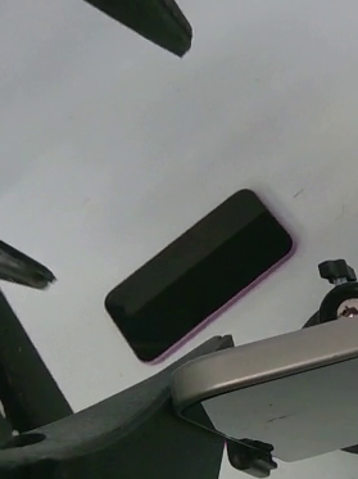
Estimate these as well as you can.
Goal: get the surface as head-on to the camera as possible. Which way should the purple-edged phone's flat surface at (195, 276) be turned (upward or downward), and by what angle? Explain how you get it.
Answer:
Normal (right, down, forward): [-0.39, -0.34, -0.85]
Result: turn it down by 17 degrees
